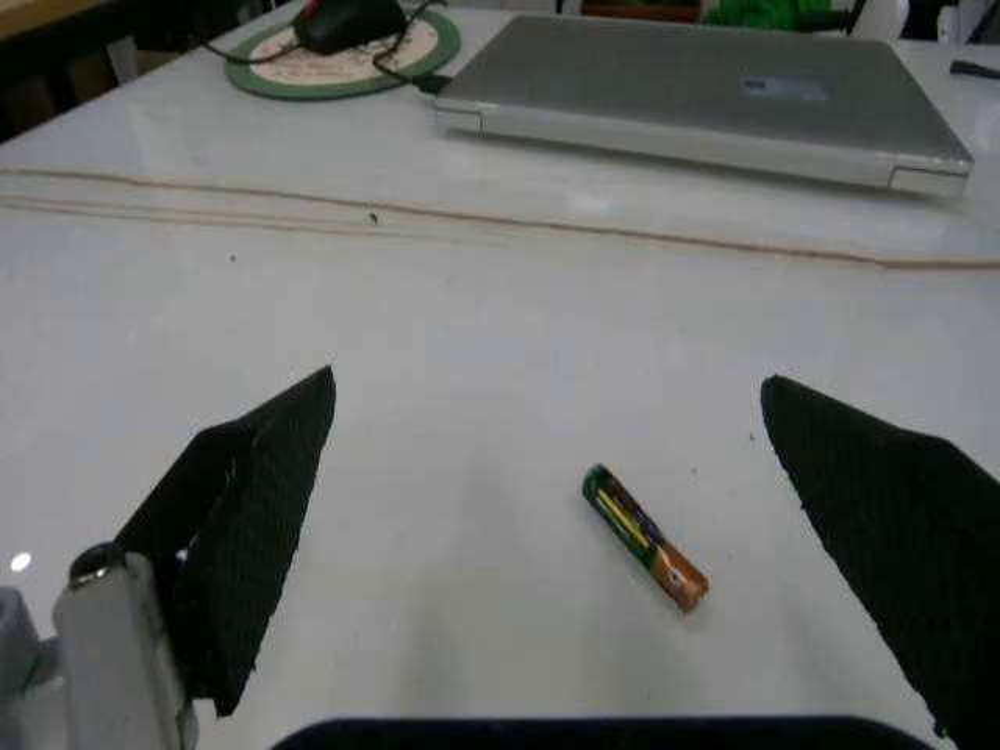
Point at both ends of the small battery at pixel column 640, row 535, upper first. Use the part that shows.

column 588, row 472 and column 698, row 603

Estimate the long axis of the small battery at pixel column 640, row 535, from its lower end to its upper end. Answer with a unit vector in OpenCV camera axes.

x=-0.59, y=-0.54, z=0.60

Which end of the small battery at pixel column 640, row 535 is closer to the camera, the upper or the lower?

Lower.

